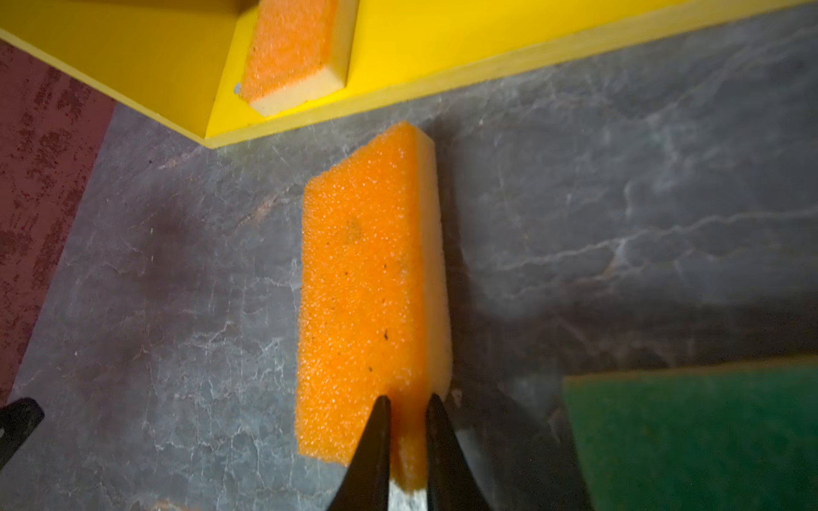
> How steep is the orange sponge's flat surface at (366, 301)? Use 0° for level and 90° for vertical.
8°
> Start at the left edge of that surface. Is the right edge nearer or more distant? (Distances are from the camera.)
Nearer
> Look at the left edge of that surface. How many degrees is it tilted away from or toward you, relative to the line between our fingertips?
Away by 36°
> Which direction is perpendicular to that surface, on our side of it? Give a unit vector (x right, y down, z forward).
(-0.56, -0.18, -0.81)
